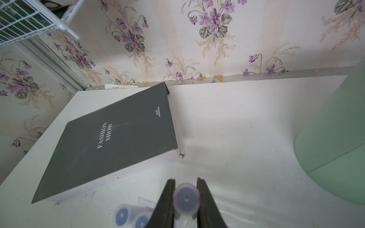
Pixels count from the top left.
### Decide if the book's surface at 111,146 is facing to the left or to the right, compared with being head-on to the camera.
to the left

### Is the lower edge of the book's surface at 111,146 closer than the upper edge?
yes

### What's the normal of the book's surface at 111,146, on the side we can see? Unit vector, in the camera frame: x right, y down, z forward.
[-0.27, -0.58, -0.77]

